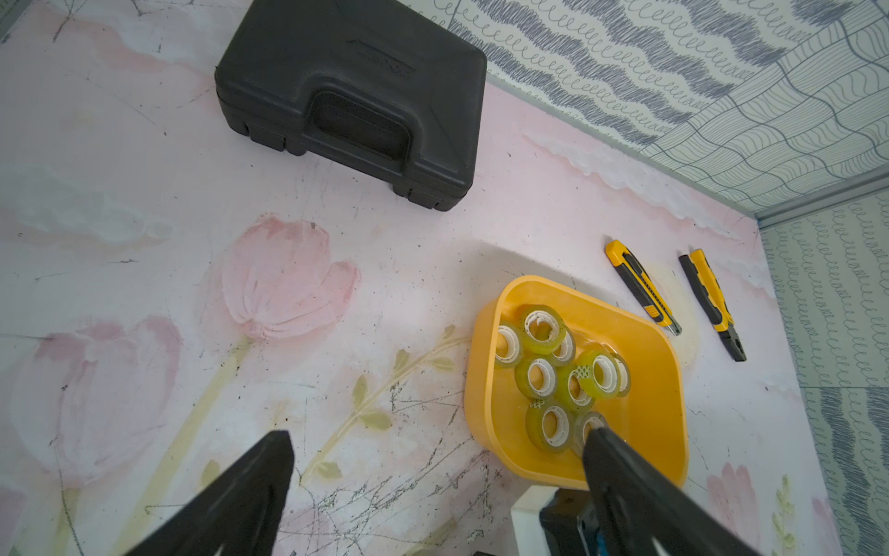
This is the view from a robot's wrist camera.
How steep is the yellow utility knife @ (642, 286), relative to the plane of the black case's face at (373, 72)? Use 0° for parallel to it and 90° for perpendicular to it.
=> 0°.
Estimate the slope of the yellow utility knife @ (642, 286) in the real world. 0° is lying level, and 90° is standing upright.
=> 1°.
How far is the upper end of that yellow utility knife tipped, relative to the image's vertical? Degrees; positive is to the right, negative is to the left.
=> -34
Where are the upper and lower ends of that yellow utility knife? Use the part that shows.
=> (611, 241) and (676, 336)
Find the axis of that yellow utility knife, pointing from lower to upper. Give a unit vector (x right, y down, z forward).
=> (-0.59, -0.80, -0.04)
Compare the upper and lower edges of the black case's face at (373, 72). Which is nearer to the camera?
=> Lower.
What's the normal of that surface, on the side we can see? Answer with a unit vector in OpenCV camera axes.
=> (0.40, -0.25, -0.88)
